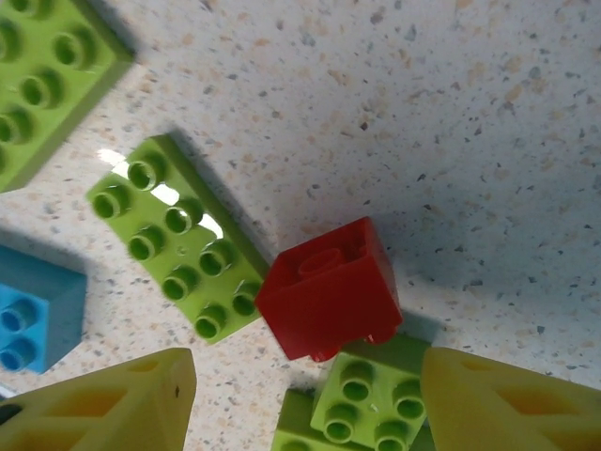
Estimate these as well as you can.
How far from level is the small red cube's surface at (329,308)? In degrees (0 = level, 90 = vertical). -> 1 degree
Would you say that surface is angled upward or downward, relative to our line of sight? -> downward
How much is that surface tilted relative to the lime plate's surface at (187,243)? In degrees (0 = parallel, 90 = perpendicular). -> 3 degrees
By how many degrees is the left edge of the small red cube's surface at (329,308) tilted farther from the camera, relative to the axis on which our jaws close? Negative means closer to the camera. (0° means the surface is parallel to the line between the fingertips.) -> 9
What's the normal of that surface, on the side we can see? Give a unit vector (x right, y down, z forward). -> (-0.17, 0.29, -0.94)
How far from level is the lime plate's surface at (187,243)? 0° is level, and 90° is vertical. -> 2 degrees
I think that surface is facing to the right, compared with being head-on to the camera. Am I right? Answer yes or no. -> no
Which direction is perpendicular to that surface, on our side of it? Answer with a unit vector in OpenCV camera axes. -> (-0.12, 0.28, -0.95)
